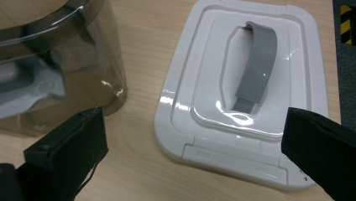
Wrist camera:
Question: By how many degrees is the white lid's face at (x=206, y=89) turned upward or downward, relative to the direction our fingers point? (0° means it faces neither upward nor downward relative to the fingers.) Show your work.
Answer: Normal (right, down, forward): [-0.01, -0.46, -0.89]
Fingers: [-0.01, -0.31, 0.95]
Result: 45 degrees up

